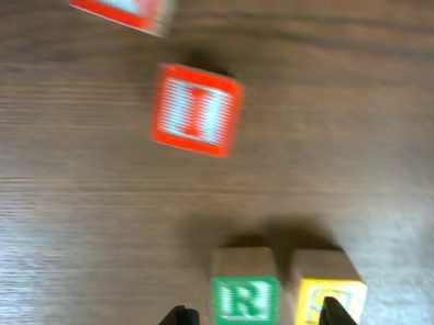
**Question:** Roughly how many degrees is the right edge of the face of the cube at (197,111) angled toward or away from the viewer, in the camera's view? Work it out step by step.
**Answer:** Normal (right, down, forward): (-0.07, 0.27, -0.96)
Result: 7° toward

